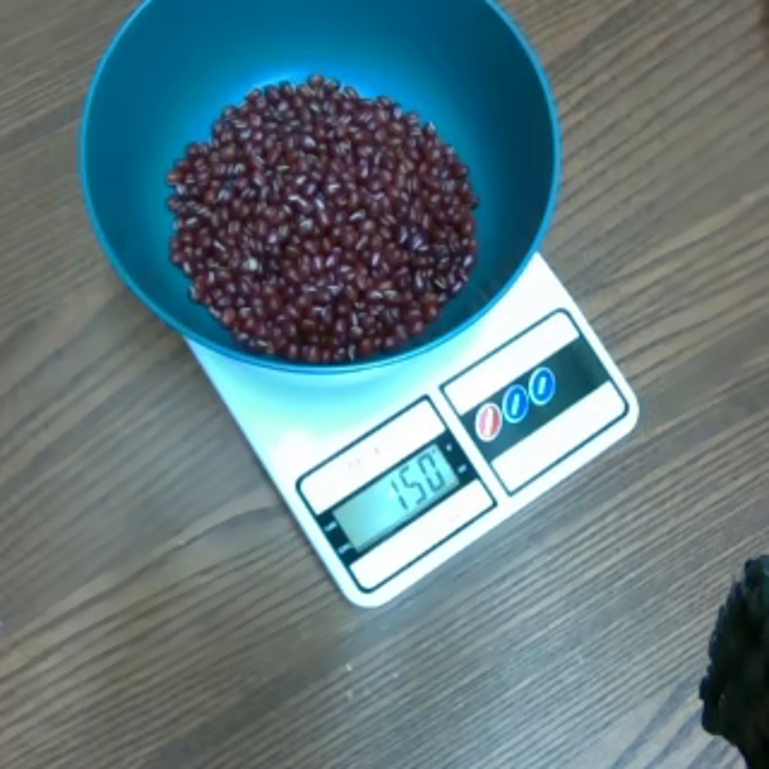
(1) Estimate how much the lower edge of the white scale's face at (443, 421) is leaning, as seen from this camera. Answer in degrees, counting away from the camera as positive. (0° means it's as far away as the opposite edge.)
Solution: -2
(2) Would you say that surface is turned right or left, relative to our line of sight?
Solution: right
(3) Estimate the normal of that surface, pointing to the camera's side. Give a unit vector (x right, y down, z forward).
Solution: (0.14, -0.09, -0.99)
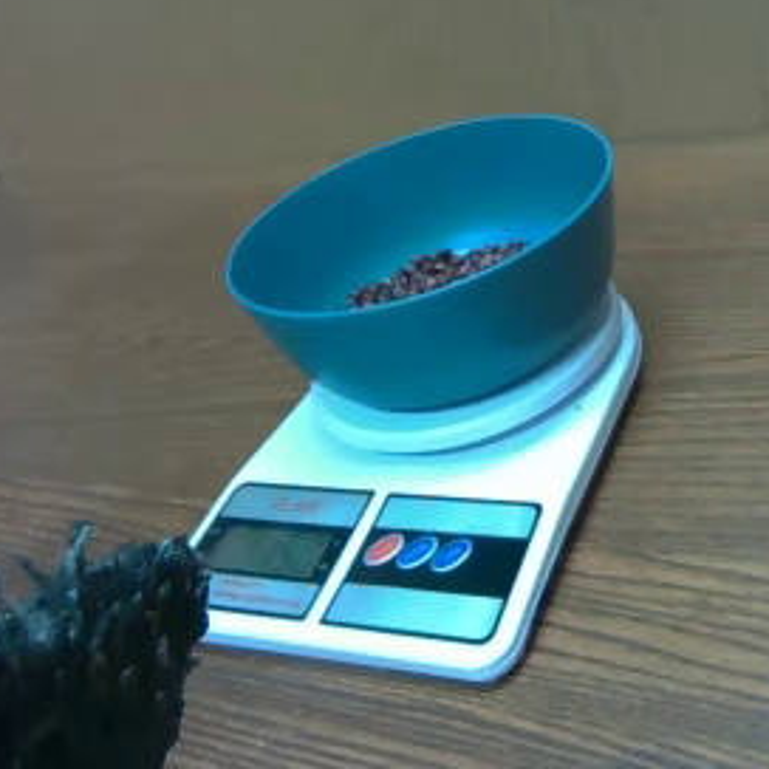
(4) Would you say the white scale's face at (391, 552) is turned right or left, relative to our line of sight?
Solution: left
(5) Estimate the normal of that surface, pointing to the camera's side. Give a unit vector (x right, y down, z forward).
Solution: (-0.39, -0.70, -0.59)
